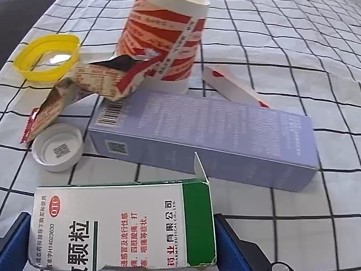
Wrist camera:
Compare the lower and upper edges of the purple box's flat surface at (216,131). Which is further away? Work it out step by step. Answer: Normal (right, down, forward): x=0.02, y=-0.62, z=-0.79
Result: upper
